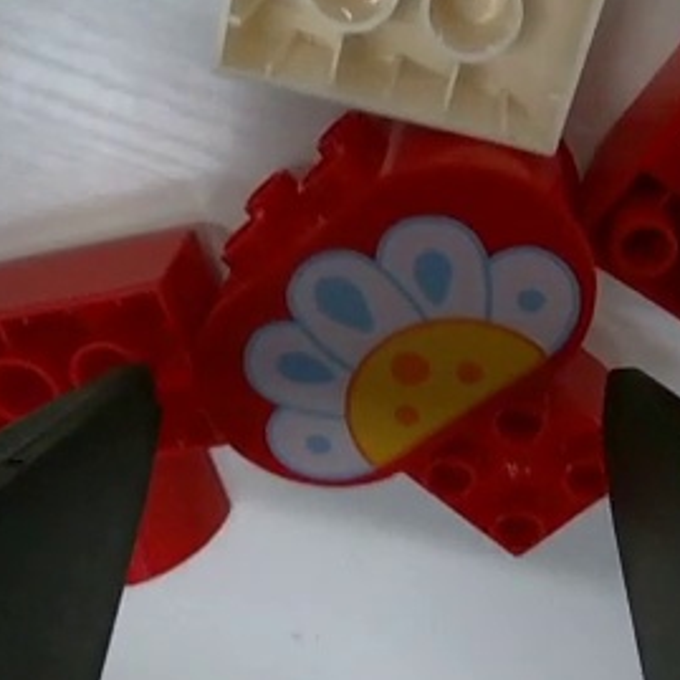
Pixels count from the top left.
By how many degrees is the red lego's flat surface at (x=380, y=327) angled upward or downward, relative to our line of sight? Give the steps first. Normal (right, down, forward): (-0.14, 0.52, -0.84)
Result: down by 31 degrees
